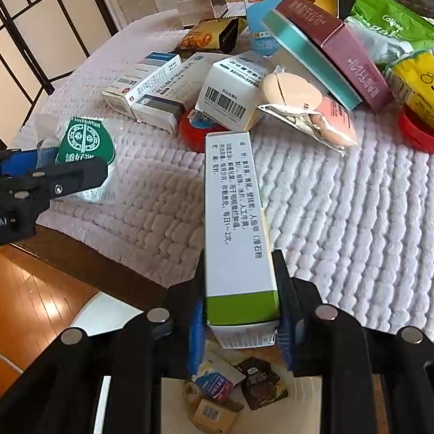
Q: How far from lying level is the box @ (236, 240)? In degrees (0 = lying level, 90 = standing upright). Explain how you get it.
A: Ends: upper (226, 131); lower (247, 348)
Axis, lower to upper (right, down, forward): x=-0.04, y=-0.80, z=0.59
Up: x=-0.25, y=-0.48, z=-0.84
Result: 6 degrees.
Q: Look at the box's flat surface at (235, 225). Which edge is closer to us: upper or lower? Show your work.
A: Normal (right, down, forward): x=-0.12, y=-0.61, z=-0.79
Result: Lower.
